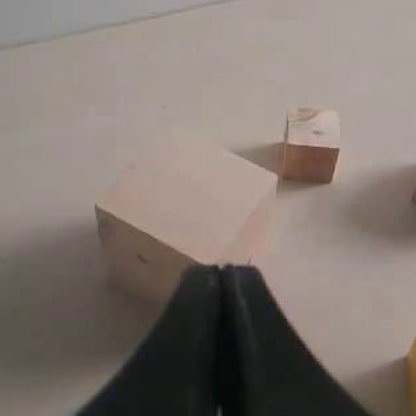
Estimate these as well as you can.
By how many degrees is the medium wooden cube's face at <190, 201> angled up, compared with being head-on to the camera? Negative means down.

39

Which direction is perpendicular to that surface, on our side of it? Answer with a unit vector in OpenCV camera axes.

(0.01, -0.62, -0.78)

